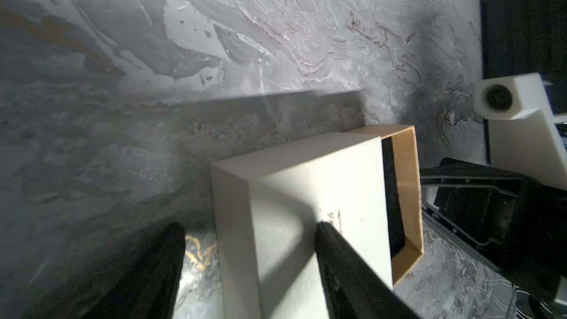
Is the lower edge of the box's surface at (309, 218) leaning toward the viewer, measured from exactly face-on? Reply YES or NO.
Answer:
NO
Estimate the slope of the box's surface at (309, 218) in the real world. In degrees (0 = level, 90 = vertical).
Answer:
1°
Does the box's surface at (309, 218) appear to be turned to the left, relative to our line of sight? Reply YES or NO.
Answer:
NO
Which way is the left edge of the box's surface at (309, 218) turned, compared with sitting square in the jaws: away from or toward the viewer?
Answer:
Toward the viewer
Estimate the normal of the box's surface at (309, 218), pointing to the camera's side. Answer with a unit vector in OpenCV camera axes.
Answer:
(0.66, 0.13, -0.74)
